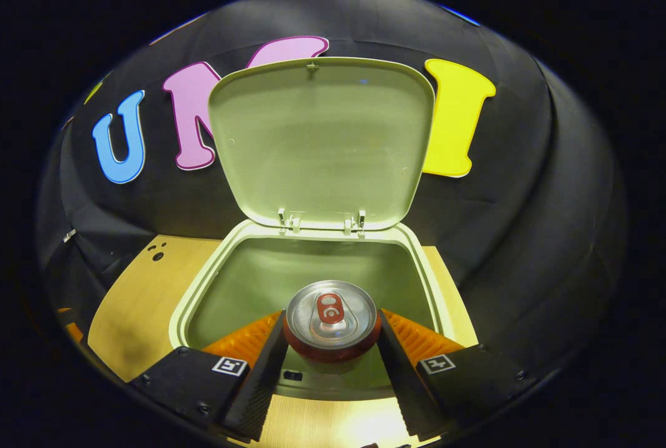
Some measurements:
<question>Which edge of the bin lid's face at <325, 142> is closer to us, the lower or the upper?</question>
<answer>The upper edge.</answer>
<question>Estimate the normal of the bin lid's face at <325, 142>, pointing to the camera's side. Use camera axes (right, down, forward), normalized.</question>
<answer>(-0.06, 0.67, -0.74)</answer>
